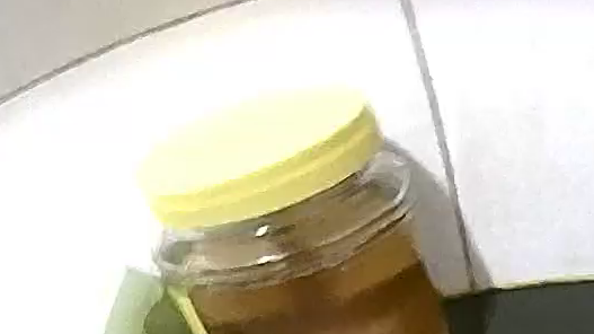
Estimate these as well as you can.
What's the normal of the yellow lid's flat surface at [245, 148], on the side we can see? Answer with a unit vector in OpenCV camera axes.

x=-0.32, y=-0.85, z=-0.42

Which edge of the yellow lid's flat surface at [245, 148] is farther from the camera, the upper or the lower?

upper

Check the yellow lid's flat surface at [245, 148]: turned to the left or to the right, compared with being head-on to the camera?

left

